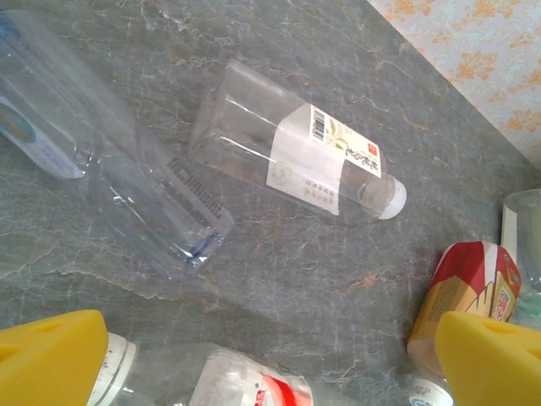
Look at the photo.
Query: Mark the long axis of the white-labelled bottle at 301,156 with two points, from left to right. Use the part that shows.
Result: 201,106 and 402,207
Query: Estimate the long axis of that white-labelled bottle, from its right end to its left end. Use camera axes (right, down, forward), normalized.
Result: (-0.80, -0.31, -0.52)
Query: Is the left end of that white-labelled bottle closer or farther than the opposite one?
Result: closer
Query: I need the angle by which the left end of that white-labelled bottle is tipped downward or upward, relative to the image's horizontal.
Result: 27 deg upward
